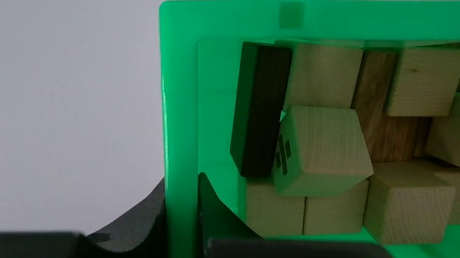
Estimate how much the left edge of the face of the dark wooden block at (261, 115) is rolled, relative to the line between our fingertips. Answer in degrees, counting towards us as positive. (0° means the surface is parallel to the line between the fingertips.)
5
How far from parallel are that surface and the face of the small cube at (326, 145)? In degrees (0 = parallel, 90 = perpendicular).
41°
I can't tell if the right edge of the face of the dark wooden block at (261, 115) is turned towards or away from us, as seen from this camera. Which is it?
away
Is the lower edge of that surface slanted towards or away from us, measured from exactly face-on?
away
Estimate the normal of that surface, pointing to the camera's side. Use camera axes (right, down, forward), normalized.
(0.16, 0.32, -0.93)
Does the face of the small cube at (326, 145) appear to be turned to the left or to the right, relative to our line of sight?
right
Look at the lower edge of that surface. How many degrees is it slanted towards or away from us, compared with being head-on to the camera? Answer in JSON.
{"direction": "towards", "degrees": 22}
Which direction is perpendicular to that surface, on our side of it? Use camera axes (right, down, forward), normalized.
(0.24, -0.38, -0.89)
